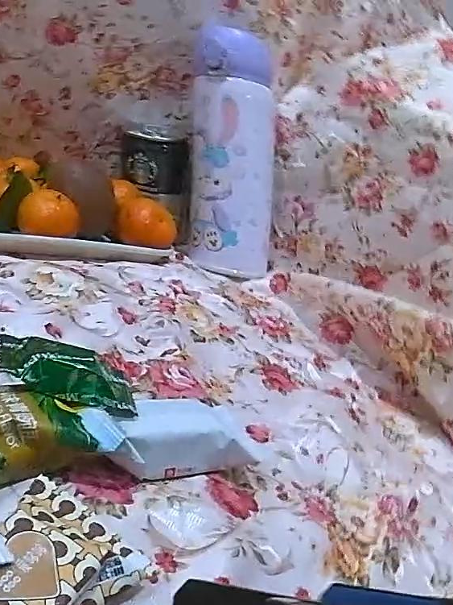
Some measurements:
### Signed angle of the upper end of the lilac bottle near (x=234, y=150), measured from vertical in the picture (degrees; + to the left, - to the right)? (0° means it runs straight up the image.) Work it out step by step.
Ends: upper (x=232, y=26); lower (x=225, y=274)
Result: -2

